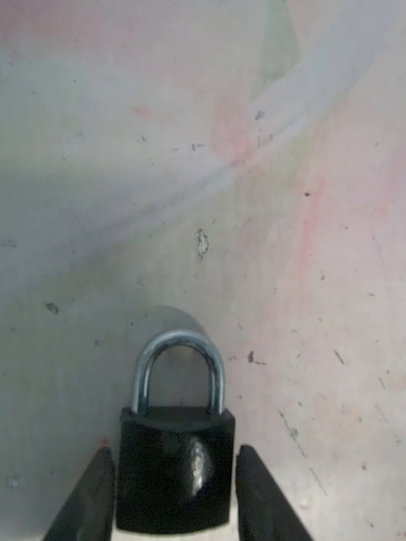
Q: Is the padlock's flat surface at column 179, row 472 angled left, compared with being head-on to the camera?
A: nope
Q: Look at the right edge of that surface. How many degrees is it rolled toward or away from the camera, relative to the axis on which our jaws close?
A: 8 degrees away
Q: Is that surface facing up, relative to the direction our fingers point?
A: yep
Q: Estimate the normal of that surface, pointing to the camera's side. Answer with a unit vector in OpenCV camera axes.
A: [0.24, -0.02, -0.97]
